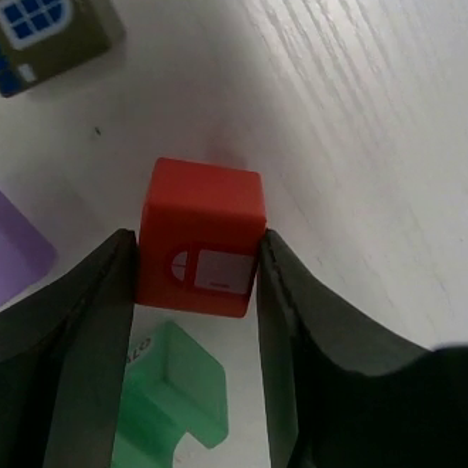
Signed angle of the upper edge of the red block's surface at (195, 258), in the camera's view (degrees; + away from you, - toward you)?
-29

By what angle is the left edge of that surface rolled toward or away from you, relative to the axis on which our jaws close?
0 degrees

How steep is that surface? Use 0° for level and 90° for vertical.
2 degrees

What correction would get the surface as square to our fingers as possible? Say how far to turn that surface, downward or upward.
turn it down by 30 degrees

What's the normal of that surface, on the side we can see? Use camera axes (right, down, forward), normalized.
[0.03, 0.45, -0.89]

